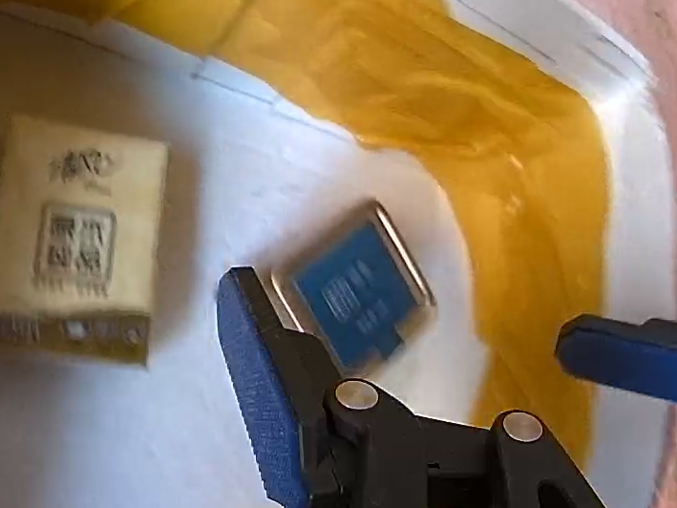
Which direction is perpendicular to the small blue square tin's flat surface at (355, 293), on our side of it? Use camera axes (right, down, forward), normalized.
[0.49, -0.15, -0.86]
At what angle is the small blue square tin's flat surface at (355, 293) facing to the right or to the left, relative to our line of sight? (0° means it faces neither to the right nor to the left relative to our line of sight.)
31 degrees to the right.
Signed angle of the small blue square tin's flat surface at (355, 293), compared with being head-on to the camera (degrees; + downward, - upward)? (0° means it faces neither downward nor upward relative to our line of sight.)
-6
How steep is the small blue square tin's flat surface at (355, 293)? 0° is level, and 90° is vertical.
2 degrees.
